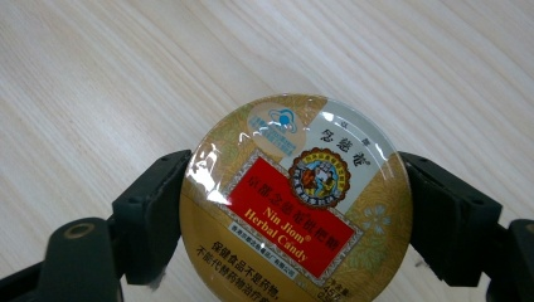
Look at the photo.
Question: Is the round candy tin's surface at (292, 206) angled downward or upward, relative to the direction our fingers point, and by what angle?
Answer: up by 18°

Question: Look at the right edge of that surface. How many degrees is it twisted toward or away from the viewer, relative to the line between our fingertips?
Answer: toward by 1°

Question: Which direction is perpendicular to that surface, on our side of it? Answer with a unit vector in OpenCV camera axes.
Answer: [-0.01, 0.00, -1.00]

